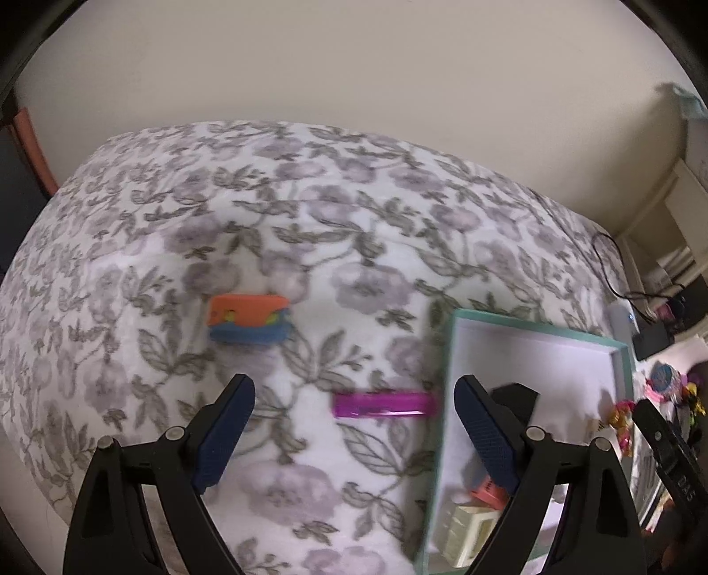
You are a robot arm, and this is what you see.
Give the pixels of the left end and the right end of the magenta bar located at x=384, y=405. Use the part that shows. x=331, y=405 and x=436, y=402
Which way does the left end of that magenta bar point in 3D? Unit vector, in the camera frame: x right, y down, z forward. x=-1.00, y=-0.02, z=-0.05
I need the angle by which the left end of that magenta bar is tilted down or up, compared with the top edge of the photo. 2 deg down
